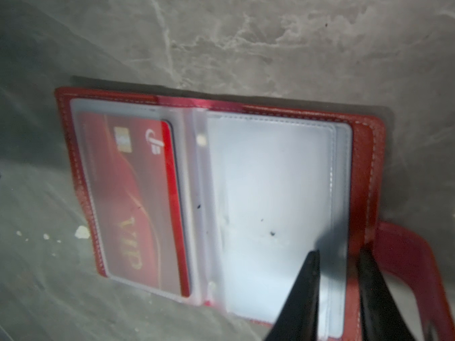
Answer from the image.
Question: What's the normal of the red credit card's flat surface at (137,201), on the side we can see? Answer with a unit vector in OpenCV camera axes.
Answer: [-0.60, 0.33, -0.73]

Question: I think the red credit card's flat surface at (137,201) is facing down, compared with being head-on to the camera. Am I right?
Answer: yes

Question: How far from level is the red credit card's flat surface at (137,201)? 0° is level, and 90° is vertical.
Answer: 1 degree

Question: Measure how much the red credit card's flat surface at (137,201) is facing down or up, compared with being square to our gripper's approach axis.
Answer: 15 degrees up

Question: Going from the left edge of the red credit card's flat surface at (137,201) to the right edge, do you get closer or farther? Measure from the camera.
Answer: closer

